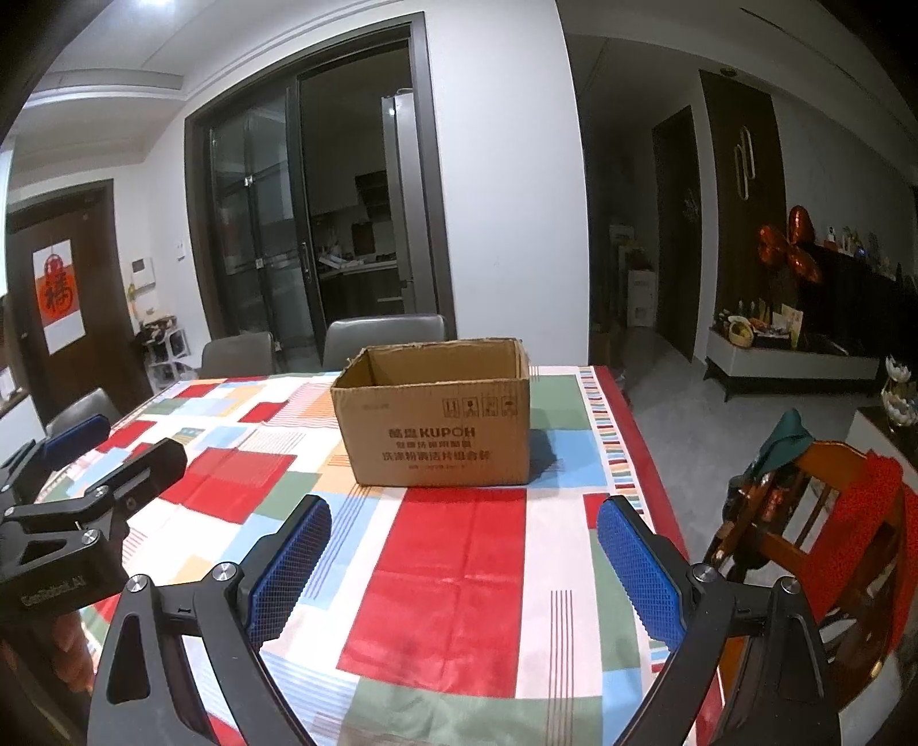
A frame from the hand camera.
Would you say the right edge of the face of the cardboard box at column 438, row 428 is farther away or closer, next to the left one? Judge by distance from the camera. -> Closer.
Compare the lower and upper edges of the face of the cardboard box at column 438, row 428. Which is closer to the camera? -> Upper.
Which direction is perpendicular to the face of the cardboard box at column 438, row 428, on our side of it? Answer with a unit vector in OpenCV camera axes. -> (-0.09, 0.41, -0.91)
